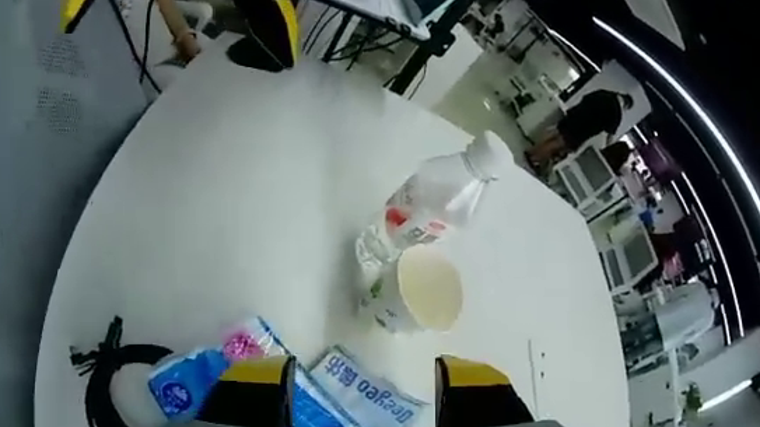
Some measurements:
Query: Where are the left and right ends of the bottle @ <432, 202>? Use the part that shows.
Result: <357, 259> and <505, 144>
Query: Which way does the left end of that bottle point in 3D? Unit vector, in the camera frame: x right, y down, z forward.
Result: [-0.62, 0.53, 0.57]
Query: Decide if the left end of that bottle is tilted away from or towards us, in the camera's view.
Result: away
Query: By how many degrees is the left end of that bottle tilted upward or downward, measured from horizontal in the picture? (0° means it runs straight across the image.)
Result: down by 38°
